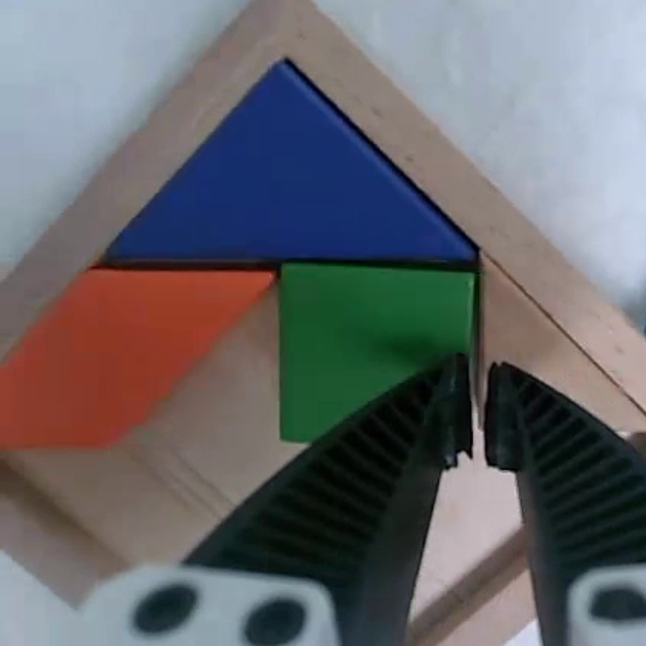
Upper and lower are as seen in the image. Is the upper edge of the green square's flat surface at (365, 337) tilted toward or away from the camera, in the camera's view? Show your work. Normal (right, down, forward): (-0.22, 0.26, -0.94)
Result: toward the camera
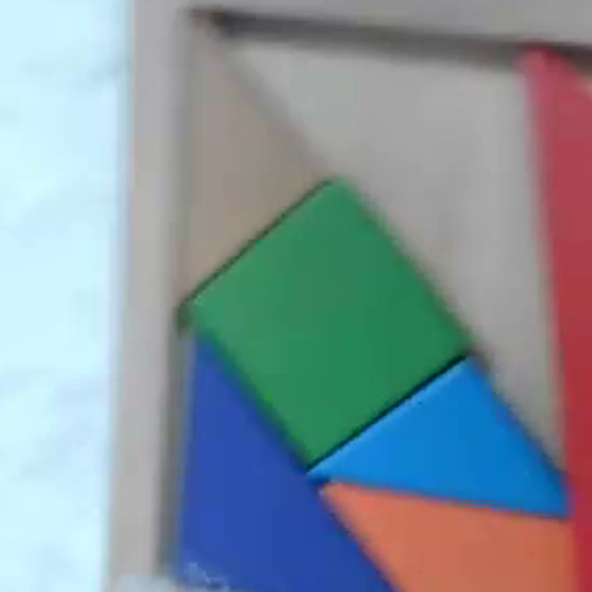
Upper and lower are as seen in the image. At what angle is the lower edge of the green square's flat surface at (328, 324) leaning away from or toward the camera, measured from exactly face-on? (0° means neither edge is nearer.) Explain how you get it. Normal (right, down, forward): (-0.10, 0.07, -0.99)
Result: away from the camera by 6 deg
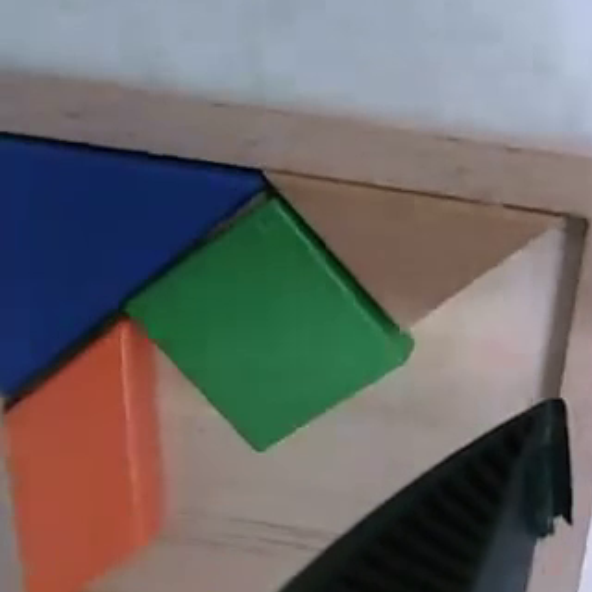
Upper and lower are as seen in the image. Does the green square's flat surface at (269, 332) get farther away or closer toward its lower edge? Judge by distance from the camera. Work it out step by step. Normal (right, down, forward): (-0.32, 0.35, -0.88)
Result: farther away
